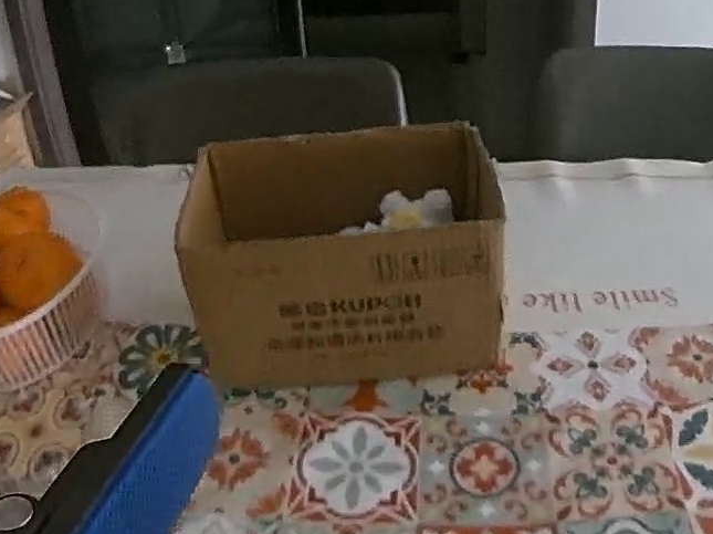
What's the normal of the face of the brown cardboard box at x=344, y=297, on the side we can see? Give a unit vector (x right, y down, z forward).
x=0.02, y=0.64, z=-0.77
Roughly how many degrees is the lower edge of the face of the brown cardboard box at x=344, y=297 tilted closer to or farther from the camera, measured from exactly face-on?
farther by 42°
